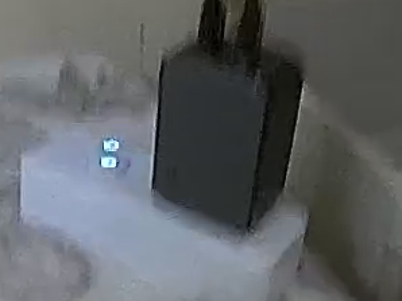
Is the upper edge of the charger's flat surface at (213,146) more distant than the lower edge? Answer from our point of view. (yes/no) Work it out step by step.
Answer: Normal (right, down, forward): x=-0.37, y=0.45, z=-0.82
Result: No.
